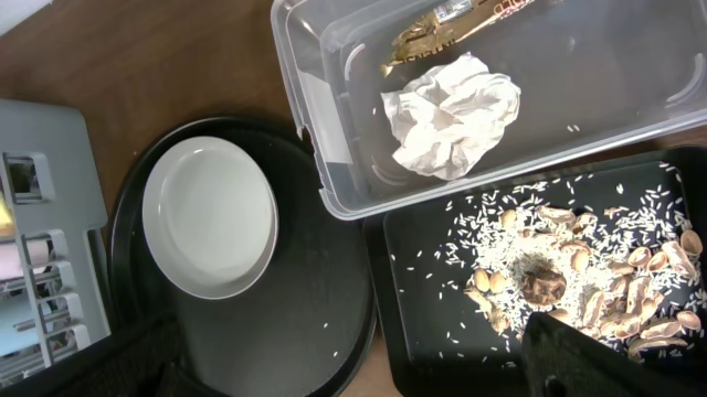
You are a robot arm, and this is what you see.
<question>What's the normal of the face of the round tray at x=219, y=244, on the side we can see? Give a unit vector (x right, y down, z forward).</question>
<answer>x=-0.30, y=0.07, z=-0.95</answer>
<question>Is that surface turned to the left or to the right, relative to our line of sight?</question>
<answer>To the left</answer>
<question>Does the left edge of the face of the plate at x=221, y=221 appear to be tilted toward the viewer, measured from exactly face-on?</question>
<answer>No</answer>
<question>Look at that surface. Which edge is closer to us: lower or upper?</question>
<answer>The upper edge</answer>
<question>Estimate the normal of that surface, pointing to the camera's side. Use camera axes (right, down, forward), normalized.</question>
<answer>x=-0.29, y=0.07, z=-0.95</answer>
